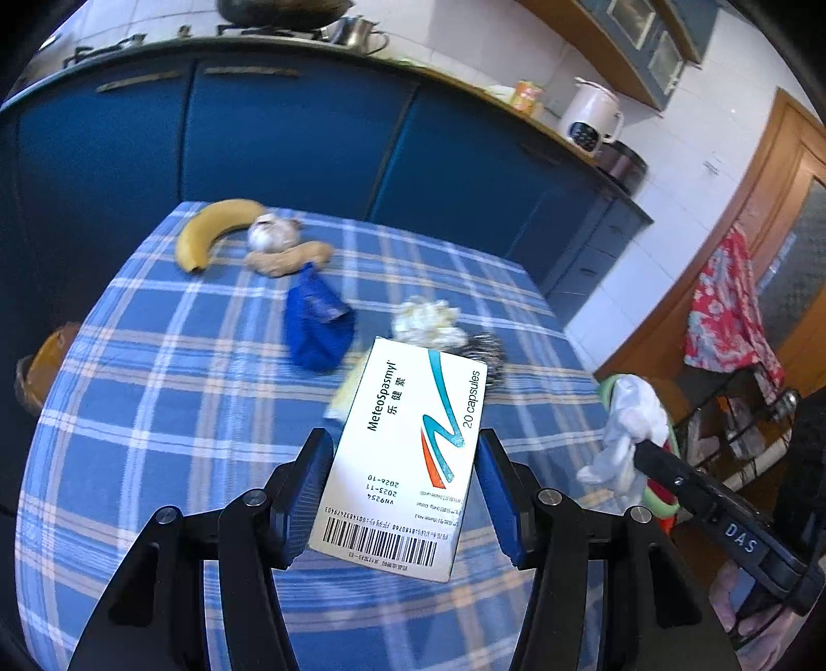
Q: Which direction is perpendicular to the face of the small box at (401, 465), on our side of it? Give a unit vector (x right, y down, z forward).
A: x=0.06, y=-0.60, z=-0.80
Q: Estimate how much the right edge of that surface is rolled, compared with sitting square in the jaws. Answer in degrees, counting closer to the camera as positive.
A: -2
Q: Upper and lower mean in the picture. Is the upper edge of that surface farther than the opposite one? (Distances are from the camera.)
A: Yes
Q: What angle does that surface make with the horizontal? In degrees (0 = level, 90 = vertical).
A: 19°
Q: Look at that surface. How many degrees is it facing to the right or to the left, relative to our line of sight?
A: Right by 2°
